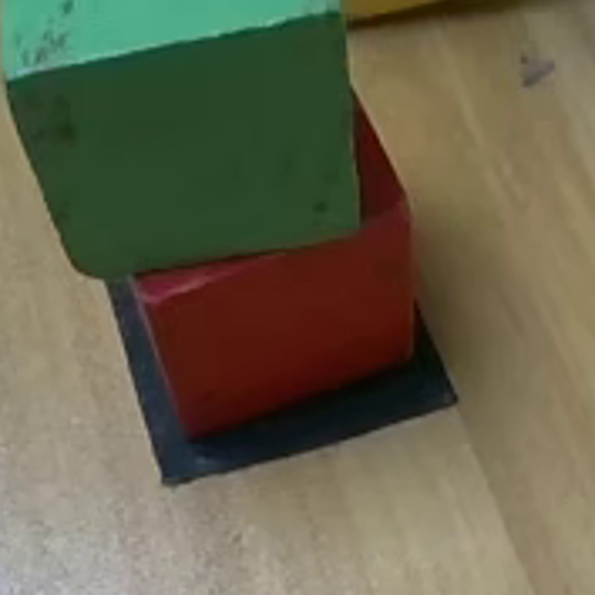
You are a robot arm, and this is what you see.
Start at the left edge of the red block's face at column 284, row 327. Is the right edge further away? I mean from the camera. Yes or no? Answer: yes
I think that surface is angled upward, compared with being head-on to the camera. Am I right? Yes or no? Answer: no
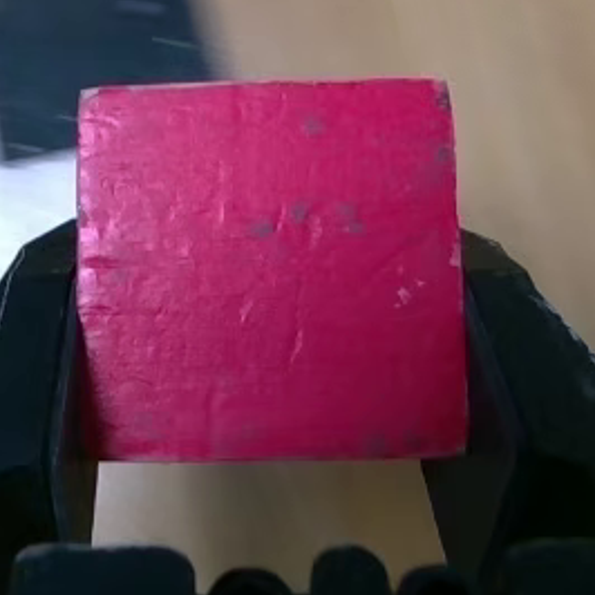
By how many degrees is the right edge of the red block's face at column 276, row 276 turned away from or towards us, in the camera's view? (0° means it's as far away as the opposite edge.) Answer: away by 5°
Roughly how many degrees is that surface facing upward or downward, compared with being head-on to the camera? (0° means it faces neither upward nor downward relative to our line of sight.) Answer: up by 3°
